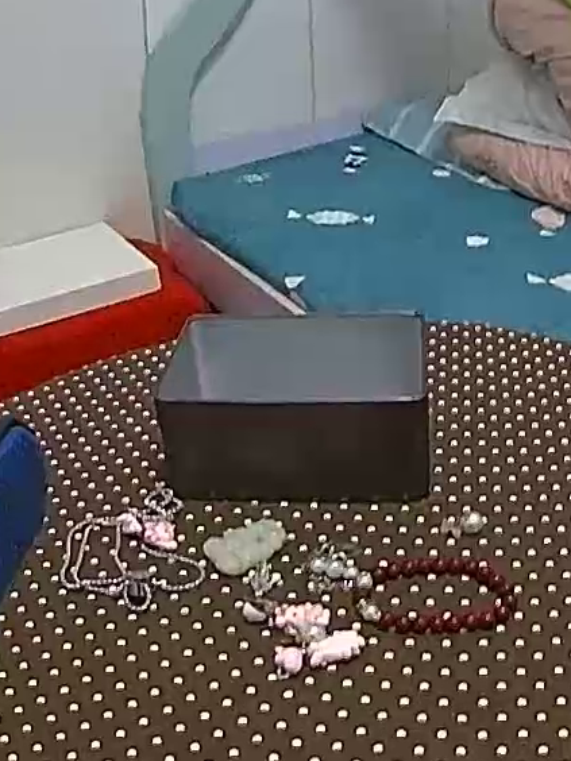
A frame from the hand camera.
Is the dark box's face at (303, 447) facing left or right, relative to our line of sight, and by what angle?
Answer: 7 degrees left
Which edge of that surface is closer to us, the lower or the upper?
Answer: upper
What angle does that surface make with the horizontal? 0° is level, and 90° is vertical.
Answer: 89 degrees
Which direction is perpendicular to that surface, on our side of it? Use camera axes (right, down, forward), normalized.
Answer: (-0.12, 0.54, -0.84)
